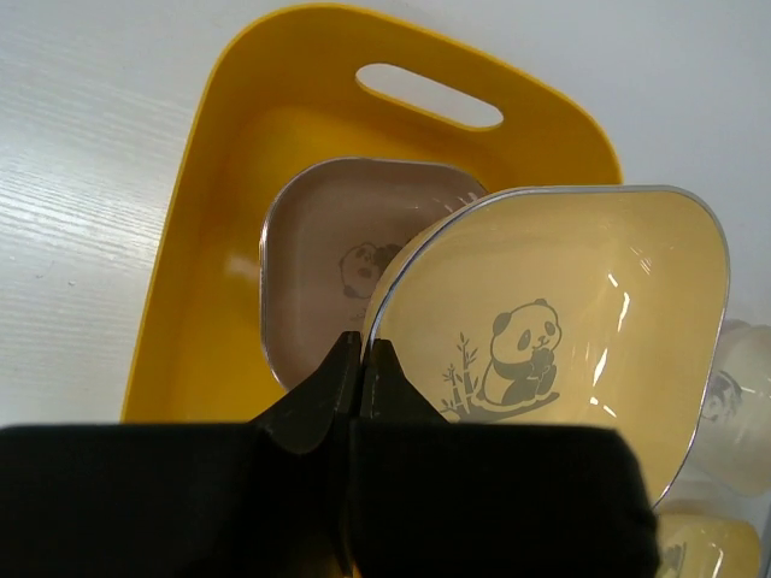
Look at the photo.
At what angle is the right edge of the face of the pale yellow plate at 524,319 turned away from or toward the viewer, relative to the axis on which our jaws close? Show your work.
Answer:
Normal (right, down, forward): (0.29, 0.24, -0.93)
Line between the fingertips: (1.00, 0.01, -0.01)
Result: away by 17°
